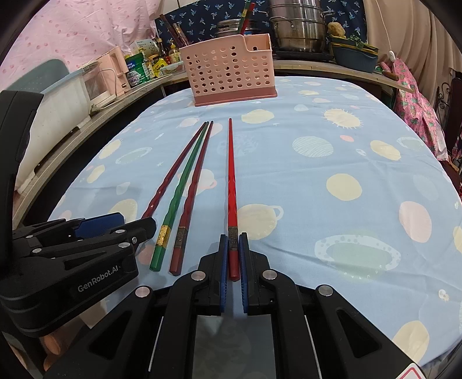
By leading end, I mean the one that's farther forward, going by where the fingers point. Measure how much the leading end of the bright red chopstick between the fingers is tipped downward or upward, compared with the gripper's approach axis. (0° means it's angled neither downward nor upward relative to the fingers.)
up by 31 degrees
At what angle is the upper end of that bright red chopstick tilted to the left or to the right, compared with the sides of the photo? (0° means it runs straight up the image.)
left by 1 degree
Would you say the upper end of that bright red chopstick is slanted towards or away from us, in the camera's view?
away
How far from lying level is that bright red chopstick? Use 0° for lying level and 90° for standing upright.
1 degree
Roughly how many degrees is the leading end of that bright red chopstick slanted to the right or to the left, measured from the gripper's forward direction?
left by 2 degrees
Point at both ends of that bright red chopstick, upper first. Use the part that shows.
(230, 118) and (233, 281)
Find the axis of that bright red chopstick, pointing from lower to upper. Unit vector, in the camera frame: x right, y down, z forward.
[-0.01, -0.70, 0.72]
